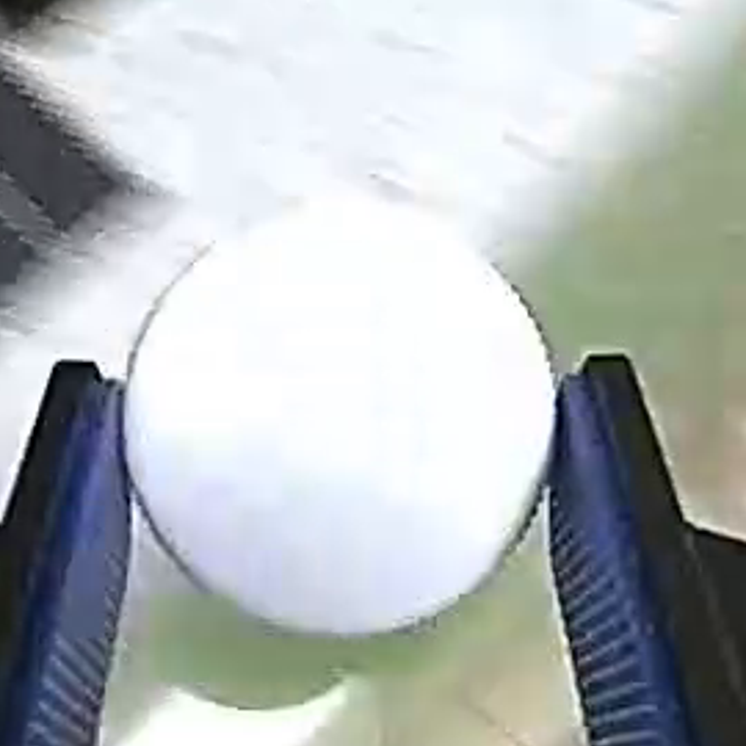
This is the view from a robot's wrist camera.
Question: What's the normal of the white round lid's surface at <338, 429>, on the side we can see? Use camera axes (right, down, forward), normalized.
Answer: [-0.04, 0.06, -1.00]

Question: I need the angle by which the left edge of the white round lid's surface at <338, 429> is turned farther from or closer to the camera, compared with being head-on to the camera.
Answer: Farther from the camera by 4°.

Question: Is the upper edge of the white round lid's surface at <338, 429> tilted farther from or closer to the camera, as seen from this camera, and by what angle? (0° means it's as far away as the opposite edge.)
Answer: Closer to the camera by 5°.

